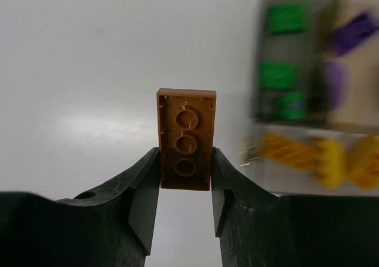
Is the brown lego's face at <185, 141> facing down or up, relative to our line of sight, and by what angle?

30° down

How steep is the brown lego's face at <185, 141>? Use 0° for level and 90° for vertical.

25°

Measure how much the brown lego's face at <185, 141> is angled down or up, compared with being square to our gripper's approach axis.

24° up

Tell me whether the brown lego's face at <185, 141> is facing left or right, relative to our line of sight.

left

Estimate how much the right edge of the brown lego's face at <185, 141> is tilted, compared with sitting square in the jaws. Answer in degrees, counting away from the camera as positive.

-5

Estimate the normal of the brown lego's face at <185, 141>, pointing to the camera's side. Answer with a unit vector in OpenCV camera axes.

x=-0.11, y=0.47, z=-0.87

